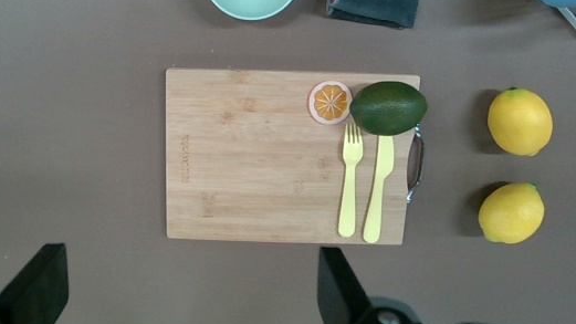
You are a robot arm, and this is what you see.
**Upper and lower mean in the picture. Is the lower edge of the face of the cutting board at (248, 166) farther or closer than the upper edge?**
farther

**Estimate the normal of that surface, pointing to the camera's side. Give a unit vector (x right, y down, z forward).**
x=0.11, y=0.32, z=-0.94

